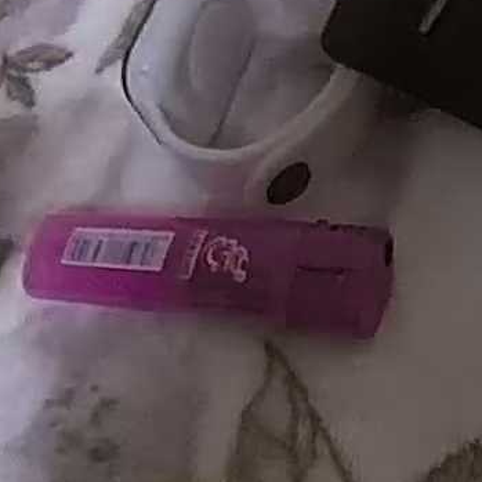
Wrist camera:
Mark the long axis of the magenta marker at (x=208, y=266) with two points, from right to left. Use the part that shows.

(x=393, y=283) and (x=25, y=253)

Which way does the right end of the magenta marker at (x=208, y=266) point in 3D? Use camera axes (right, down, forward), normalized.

(0.85, 0.07, -0.53)

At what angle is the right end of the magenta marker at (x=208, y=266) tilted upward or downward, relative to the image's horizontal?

down by 5°

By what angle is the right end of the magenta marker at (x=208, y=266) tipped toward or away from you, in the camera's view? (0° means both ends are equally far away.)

toward by 36°

